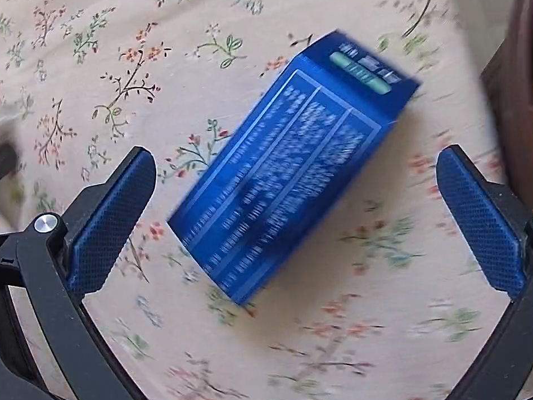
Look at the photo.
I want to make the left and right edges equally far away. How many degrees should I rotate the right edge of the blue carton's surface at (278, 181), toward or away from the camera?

Turn it away from the camera by 14°

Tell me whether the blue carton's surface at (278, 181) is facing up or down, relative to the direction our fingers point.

Up

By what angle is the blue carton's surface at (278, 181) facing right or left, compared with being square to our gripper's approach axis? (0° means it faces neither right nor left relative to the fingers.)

Left by 13°

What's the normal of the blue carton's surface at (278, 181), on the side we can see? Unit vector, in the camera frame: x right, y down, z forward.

[-0.27, 0.03, -0.96]

